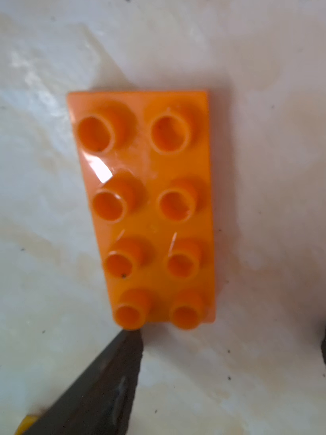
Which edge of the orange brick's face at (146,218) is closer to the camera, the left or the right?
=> Right.
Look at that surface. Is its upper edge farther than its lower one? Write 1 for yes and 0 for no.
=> 0
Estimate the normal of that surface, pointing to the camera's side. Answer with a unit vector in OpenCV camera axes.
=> (-0.23, 0.44, -0.87)
